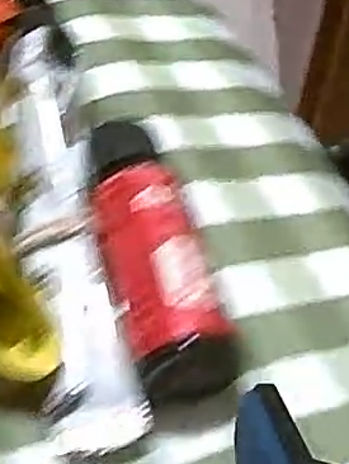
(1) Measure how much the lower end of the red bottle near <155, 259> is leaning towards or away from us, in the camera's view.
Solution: towards us by 38°
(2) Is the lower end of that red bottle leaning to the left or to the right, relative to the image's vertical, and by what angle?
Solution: to the right by 18°
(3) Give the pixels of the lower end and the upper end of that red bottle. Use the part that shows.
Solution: <198, 397> and <110, 120>
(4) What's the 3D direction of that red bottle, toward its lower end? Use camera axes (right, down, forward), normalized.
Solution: (0.26, 0.74, -0.62)
